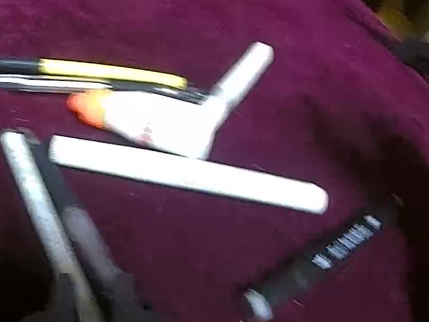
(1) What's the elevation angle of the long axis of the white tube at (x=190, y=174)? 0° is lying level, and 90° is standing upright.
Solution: 1°
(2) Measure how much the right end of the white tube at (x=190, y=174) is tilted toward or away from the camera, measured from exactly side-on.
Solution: away by 17°
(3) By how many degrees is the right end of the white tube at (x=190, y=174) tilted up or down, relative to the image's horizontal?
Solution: down by 11°
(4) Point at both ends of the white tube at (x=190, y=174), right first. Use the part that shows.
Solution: (x=328, y=202) and (x=49, y=149)
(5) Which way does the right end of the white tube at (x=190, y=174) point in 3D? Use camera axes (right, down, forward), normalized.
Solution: (0.93, 0.18, 0.30)
